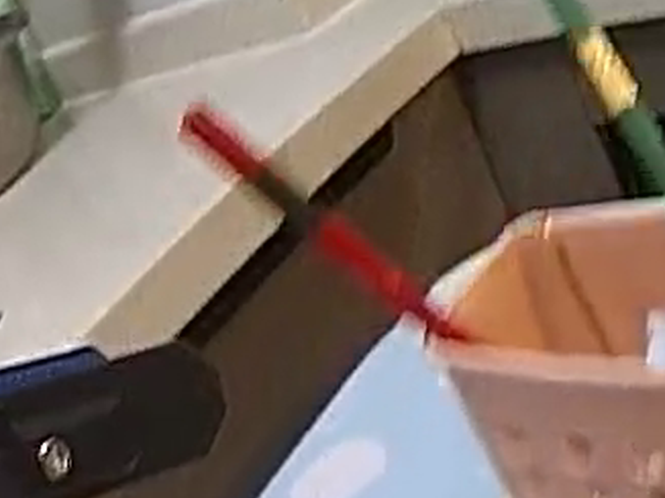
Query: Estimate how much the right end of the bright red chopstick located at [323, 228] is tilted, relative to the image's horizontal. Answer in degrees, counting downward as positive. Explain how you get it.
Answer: Ends: right [464, 342]; left [186, 112]
Result: 40
